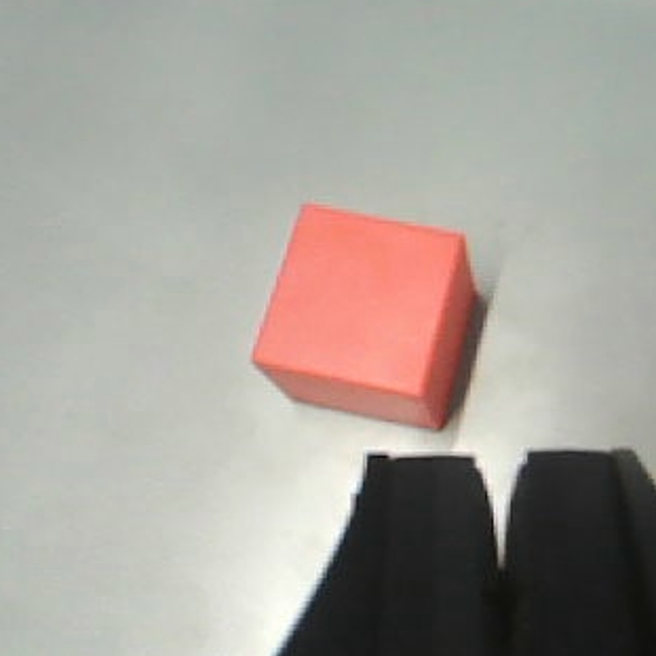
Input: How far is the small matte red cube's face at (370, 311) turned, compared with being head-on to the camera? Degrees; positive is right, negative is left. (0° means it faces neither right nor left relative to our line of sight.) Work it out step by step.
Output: Normal (right, down, forward): (-0.17, -0.29, -0.94)
Result: -8
